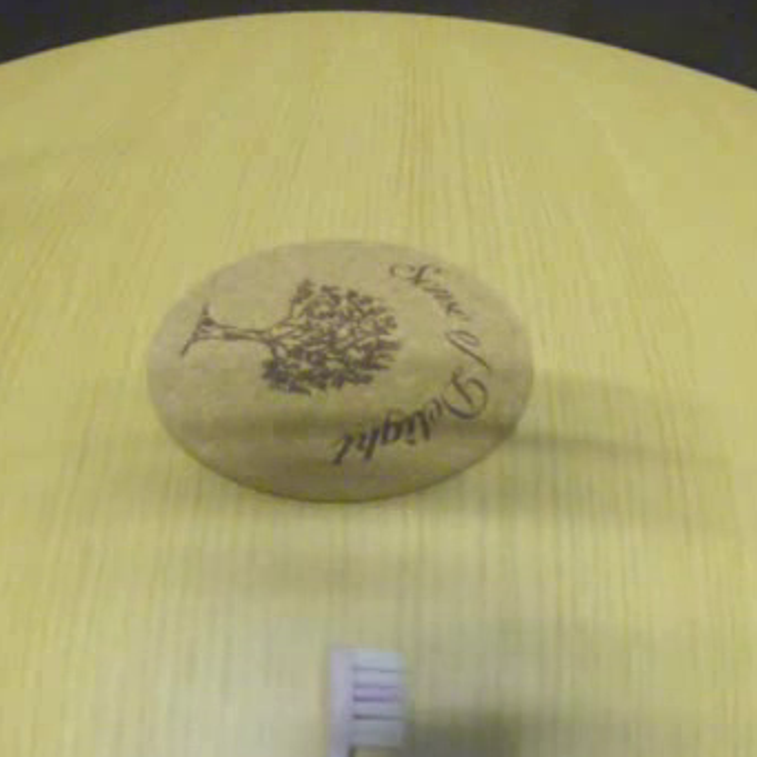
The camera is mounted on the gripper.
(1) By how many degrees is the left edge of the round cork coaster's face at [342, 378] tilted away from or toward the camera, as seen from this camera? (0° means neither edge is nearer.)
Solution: 0°
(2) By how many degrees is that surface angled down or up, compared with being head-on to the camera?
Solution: up by 36°
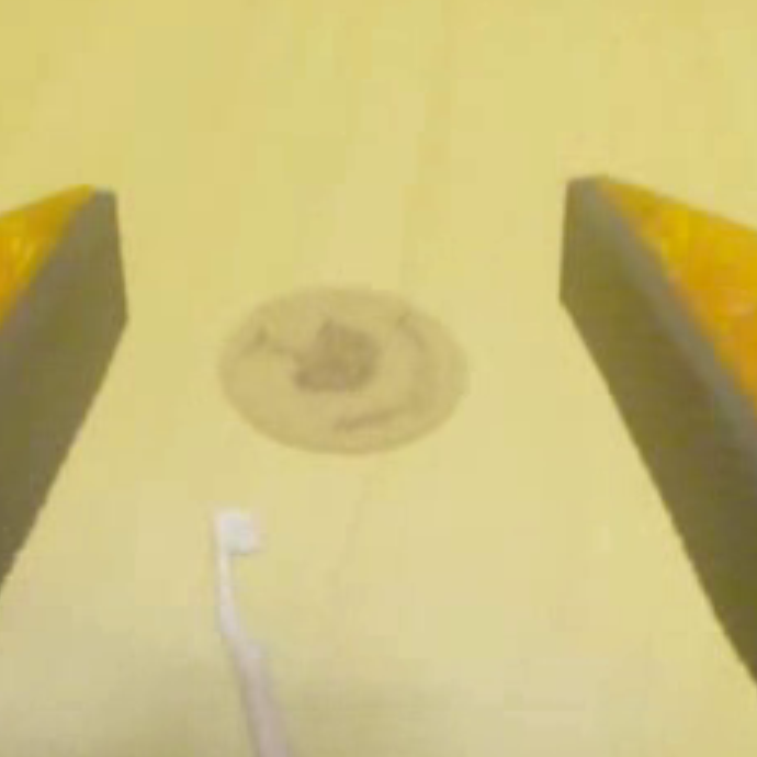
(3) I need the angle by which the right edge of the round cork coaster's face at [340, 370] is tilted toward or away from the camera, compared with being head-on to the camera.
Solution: away by 6°
